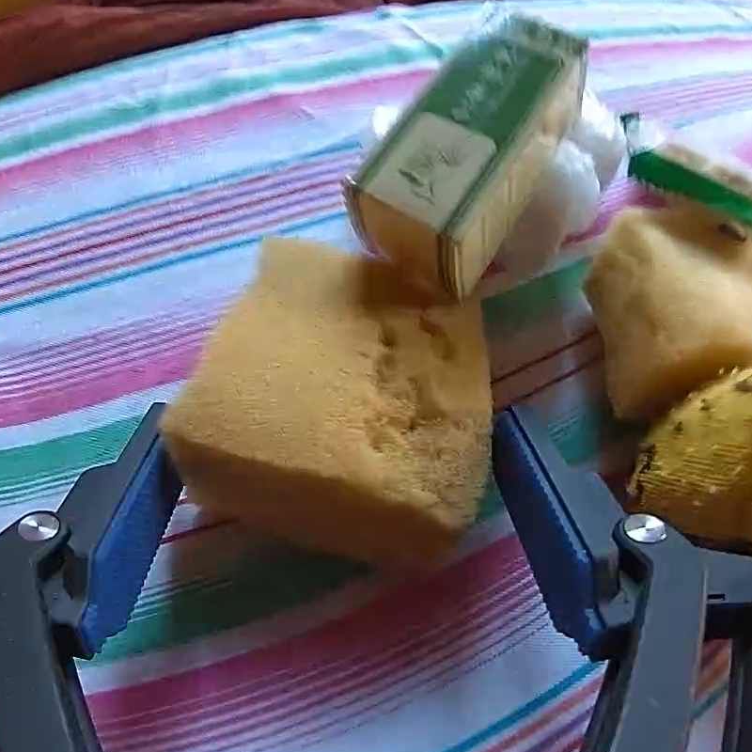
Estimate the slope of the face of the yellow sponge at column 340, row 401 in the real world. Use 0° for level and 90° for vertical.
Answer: 11°.
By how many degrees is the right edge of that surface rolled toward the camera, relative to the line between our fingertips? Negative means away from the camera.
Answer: -13
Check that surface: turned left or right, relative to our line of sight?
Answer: Right.
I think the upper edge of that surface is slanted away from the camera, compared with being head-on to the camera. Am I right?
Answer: Yes.
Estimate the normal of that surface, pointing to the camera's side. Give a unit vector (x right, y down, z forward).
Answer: [0.29, -0.54, -0.79]
